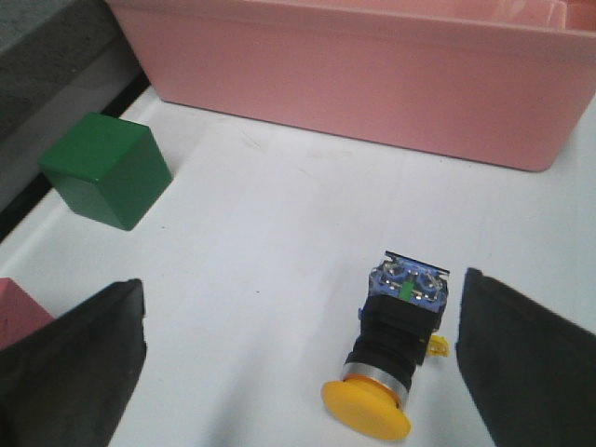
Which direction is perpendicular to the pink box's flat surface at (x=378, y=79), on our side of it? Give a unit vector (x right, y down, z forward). x=-0.37, y=0.81, z=-0.45
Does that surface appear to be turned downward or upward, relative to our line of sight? Downward.
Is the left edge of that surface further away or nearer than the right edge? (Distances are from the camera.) Further away.
